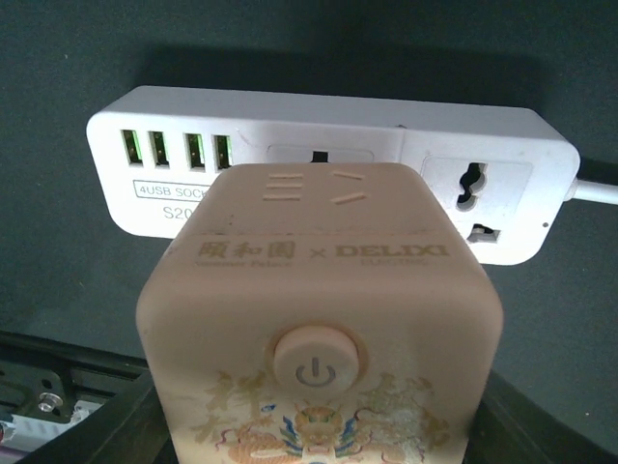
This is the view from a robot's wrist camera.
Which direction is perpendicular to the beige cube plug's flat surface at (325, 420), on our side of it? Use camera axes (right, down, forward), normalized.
x=-0.01, y=0.43, z=-0.90
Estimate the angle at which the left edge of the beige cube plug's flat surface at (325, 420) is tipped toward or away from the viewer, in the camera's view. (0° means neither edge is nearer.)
2° toward the viewer
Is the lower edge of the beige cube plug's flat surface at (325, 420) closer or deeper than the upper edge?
Deeper
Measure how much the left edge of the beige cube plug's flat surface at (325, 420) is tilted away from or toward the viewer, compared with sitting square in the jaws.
0°
